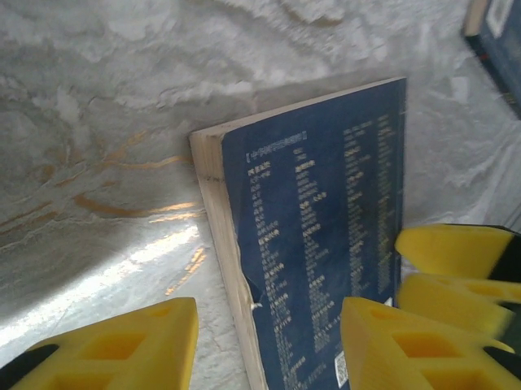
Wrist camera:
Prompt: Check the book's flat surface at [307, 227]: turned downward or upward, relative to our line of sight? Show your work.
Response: Normal (right, down, forward): (0.64, 0.22, -0.74)
Result: down

